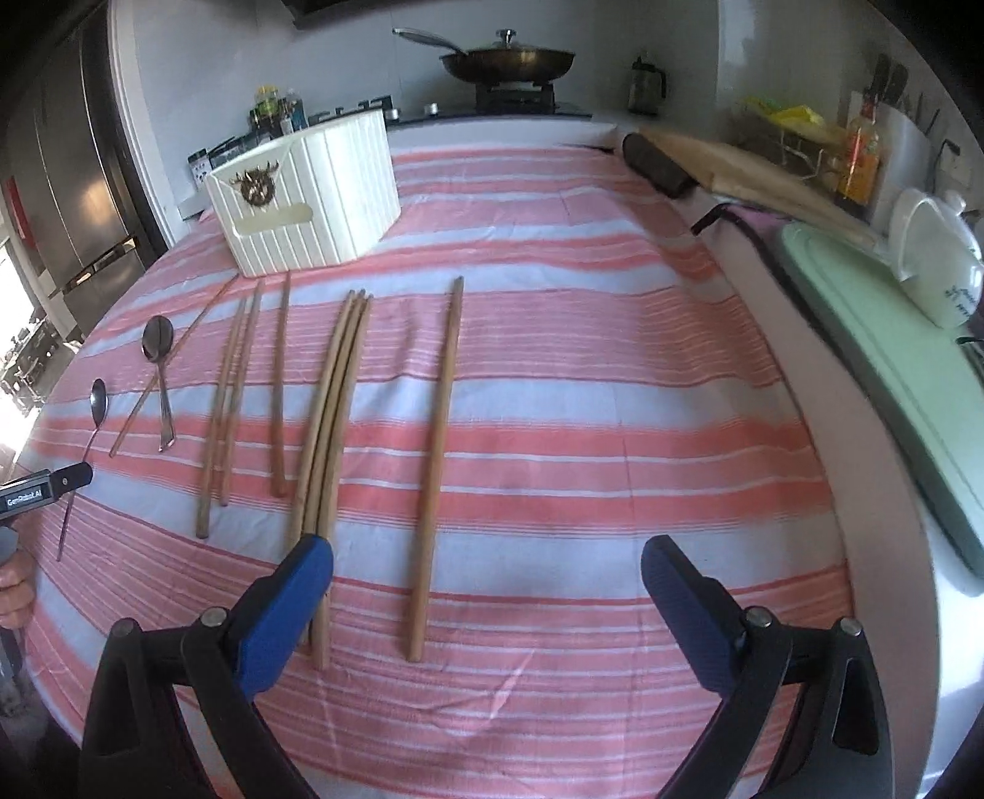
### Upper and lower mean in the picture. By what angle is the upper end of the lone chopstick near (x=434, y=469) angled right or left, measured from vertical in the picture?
Right by 7°

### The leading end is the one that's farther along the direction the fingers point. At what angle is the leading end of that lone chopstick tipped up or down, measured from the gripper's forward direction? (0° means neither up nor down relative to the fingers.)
Up by 38°

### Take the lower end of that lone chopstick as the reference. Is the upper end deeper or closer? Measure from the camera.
Deeper

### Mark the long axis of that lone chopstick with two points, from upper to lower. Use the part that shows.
(x=461, y=277) and (x=415, y=662)

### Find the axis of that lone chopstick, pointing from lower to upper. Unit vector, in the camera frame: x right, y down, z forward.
(0.02, -0.76, 0.65)

